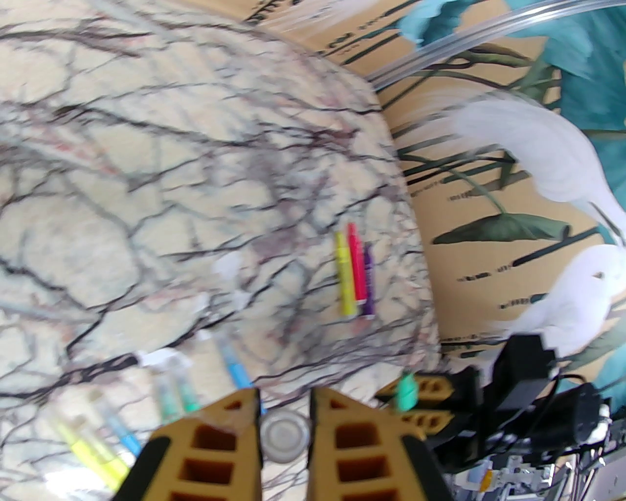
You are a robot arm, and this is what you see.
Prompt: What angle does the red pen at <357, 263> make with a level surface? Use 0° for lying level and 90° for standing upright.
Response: 3°

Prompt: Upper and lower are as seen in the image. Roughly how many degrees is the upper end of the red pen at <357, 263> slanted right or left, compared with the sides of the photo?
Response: 8° left

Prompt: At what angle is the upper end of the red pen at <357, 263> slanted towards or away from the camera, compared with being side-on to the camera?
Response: 13° away

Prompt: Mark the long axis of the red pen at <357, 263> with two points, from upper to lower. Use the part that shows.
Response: <351, 222> and <362, 303>

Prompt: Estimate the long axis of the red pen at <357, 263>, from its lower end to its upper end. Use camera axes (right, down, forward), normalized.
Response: x=-0.10, y=-0.96, z=0.28

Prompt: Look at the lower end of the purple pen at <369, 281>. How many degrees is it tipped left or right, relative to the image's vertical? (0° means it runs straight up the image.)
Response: 1° right

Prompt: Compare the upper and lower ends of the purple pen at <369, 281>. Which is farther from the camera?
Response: upper

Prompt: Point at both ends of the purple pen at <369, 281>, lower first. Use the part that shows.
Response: <369, 319> and <368, 243>

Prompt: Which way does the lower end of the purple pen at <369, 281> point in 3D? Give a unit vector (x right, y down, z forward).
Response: x=-0.02, y=0.93, z=-0.37

